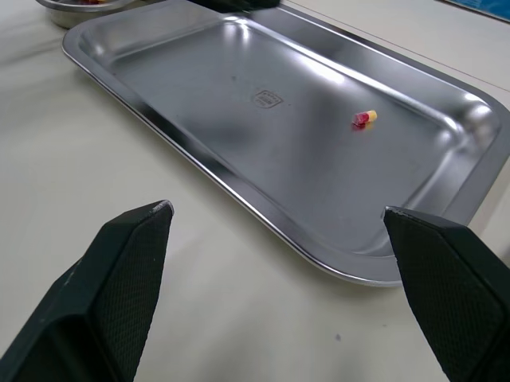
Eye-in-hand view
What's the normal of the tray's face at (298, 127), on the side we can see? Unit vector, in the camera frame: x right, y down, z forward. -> x=0.08, y=-0.64, z=-0.76
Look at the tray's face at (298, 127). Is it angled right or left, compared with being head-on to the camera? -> right
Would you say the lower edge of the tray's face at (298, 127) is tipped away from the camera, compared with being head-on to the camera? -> no
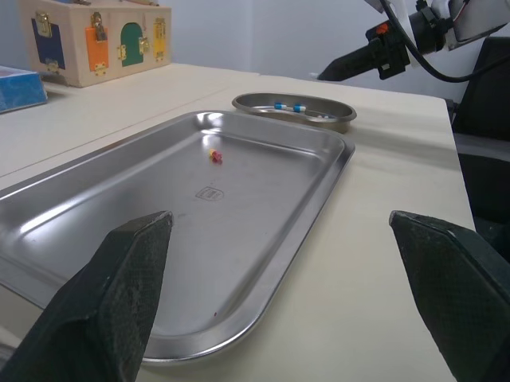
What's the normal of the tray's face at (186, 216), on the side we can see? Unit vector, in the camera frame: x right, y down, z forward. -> x=0.04, y=-0.86, z=-0.50
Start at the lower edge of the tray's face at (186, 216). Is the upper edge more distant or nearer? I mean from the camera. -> more distant
